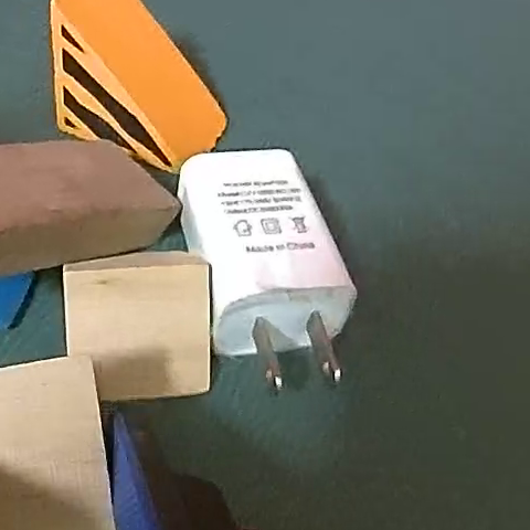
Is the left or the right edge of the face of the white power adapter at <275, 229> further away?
The right edge

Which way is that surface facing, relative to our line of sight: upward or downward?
Upward

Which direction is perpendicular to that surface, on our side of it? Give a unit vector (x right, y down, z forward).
[0.20, -0.64, -0.74]

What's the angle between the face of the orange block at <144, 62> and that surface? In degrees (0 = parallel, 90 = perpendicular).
46 degrees

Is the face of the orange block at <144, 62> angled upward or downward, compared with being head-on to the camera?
Upward

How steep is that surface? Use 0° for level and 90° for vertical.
46 degrees

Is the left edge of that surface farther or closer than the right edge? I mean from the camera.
Closer

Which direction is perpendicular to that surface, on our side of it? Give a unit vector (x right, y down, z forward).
[0.79, -0.14, -0.60]

